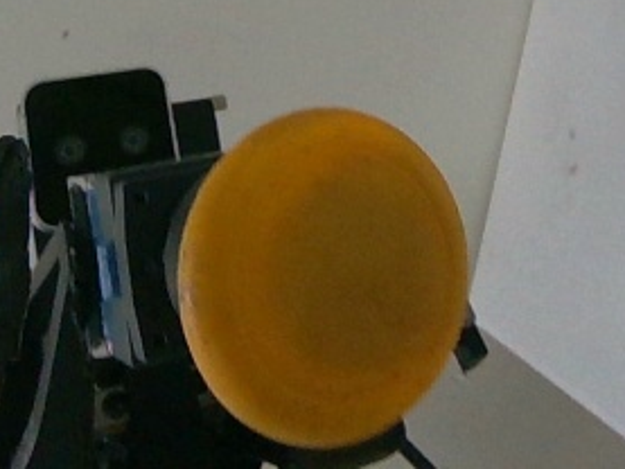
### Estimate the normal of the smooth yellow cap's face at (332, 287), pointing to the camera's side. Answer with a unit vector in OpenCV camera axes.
[0.25, 0.09, -0.96]

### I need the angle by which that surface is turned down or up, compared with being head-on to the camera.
9° down

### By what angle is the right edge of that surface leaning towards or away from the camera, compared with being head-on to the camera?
16° away from the camera

